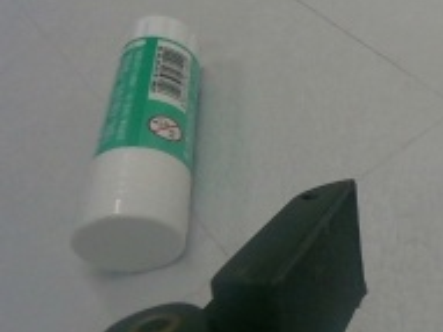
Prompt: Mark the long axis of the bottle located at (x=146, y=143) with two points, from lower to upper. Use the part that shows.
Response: (x=123, y=271) and (x=170, y=18)

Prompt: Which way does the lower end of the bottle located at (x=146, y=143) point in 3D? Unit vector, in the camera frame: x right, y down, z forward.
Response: [-0.05, 0.75, -0.66]

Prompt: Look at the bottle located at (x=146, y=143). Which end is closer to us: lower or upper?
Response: Lower.

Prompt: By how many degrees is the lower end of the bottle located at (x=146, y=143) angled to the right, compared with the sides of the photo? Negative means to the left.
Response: -11

